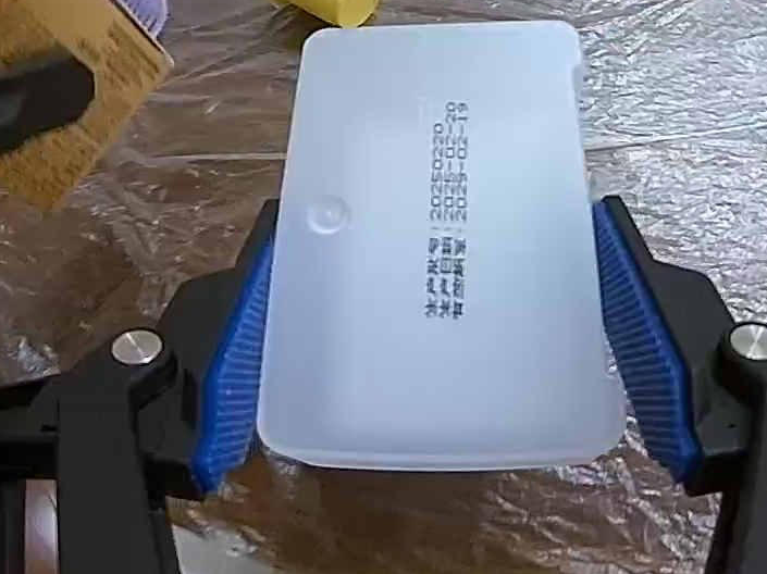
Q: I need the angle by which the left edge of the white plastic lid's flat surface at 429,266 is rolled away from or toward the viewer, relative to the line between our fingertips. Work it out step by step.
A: Normal (right, down, forward): [-0.12, -0.28, -0.95]
Line between the fingertips: [1.00, 0.02, -0.09]
Result: Away from the viewer by 2°
